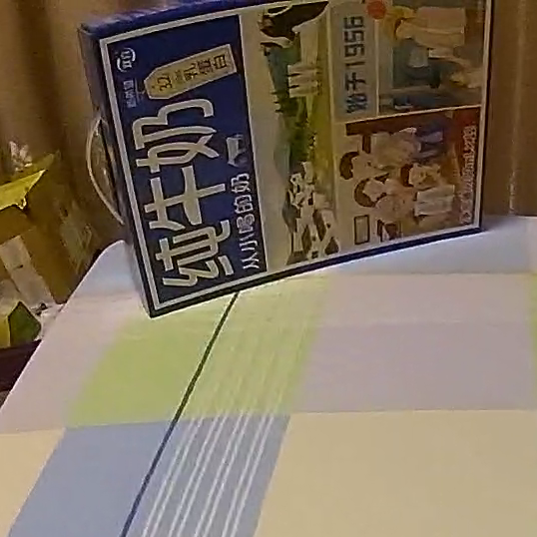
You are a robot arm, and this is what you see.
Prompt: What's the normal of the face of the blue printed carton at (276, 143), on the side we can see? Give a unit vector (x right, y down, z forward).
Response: [0.31, 0.40, -0.86]

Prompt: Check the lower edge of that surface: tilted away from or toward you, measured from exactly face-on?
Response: Away.

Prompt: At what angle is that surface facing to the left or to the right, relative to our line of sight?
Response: Right by 18°.

